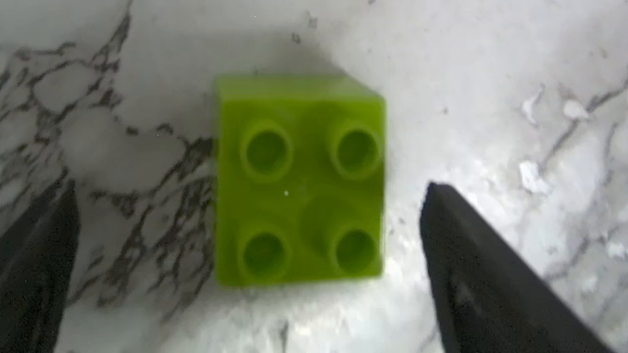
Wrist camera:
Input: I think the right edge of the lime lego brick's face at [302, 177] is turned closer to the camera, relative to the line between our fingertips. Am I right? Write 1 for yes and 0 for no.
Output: 0
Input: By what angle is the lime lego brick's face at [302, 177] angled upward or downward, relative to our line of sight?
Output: Downward by 19 deg
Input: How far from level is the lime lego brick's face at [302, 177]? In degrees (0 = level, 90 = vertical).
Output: 5 deg
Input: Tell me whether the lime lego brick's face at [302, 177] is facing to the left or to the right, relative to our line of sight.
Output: To the right
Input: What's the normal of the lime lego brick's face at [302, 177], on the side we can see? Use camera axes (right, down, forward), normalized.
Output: x=0.31, y=0.30, z=-0.90
